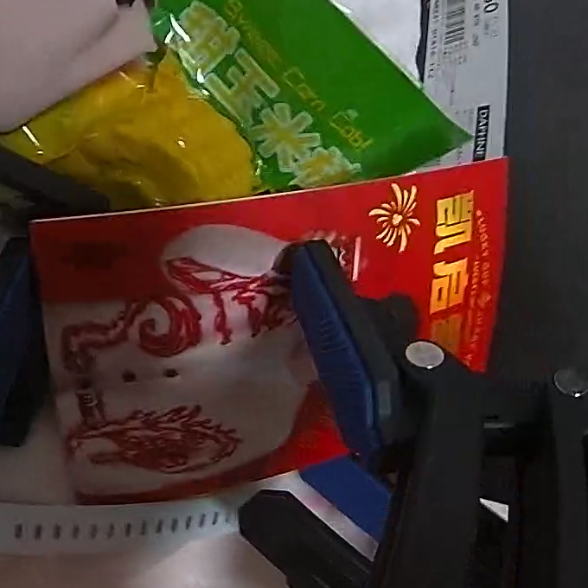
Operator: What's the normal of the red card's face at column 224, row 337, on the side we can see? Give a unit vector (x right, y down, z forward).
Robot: (0.45, 0.38, -0.81)
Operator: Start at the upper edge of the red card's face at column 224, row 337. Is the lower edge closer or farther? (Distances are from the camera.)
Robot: farther
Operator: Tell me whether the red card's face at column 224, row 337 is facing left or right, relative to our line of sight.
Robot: right
